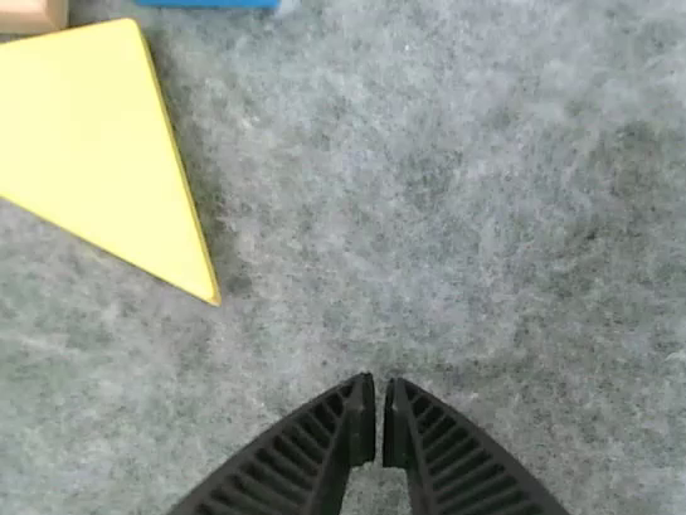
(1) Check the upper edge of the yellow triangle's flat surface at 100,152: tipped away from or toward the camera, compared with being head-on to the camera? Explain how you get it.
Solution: Normal (right, down, forward): x=-0.02, y=-0.15, z=-0.99
Result: Away.
